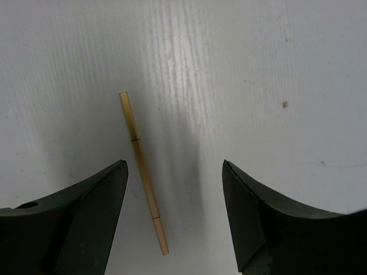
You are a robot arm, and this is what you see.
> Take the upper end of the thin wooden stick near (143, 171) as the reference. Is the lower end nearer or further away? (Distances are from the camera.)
Further away
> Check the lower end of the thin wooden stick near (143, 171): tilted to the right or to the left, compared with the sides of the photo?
To the right
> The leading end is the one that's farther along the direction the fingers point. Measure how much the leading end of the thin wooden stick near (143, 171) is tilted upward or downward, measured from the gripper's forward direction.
51° upward
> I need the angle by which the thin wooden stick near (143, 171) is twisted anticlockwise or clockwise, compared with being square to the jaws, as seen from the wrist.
16° anticlockwise
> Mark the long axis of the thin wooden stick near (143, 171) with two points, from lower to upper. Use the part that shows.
(166, 254) and (123, 92)
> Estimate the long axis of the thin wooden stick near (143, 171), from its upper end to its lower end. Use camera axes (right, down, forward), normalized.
(0.21, 0.96, 0.18)
